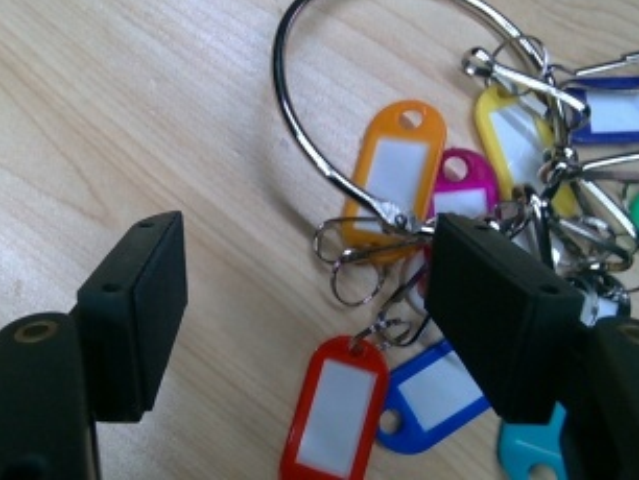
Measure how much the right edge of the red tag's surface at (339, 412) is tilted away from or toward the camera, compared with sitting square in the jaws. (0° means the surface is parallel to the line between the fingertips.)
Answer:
2° toward
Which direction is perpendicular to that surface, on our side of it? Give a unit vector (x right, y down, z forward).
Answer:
(0.07, -0.11, -0.99)
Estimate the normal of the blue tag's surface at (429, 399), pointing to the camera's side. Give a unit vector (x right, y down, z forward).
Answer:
(0.17, -0.11, -0.98)
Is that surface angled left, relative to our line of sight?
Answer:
no
